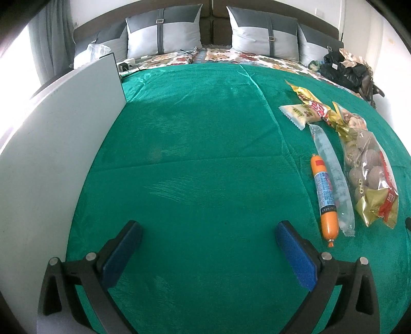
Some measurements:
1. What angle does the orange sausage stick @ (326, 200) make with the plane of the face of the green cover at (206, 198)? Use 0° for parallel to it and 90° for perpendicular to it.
1°
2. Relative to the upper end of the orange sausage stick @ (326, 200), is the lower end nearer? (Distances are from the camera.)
Yes
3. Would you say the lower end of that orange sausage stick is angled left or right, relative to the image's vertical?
Right
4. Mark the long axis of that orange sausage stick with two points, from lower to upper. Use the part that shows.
(330, 247) and (315, 154)
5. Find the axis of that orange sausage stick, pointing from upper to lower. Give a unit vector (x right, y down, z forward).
x=-0.20, y=0.78, z=-0.60
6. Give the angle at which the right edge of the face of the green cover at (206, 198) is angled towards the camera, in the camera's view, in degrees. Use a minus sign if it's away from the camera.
0
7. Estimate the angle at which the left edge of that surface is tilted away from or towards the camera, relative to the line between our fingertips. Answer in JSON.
{"direction": "away", "degrees": 1}
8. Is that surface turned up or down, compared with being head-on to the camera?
Up
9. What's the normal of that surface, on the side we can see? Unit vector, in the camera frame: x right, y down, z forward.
x=-0.01, y=-0.63, z=-0.78
